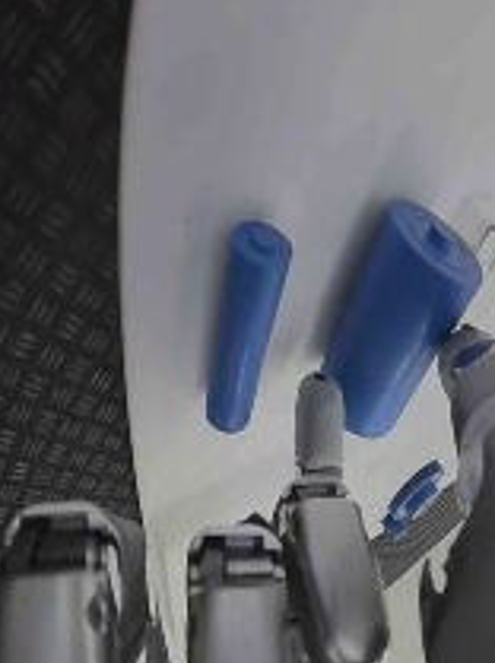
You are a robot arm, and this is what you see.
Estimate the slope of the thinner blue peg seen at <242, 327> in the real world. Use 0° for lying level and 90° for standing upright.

1°

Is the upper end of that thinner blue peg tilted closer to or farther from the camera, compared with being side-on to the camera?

closer

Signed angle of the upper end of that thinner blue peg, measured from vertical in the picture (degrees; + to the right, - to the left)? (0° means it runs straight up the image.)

11

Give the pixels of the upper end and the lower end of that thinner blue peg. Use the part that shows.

<266, 223> and <224, 433>

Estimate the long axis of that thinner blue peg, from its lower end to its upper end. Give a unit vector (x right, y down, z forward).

(0.19, -0.75, -0.63)

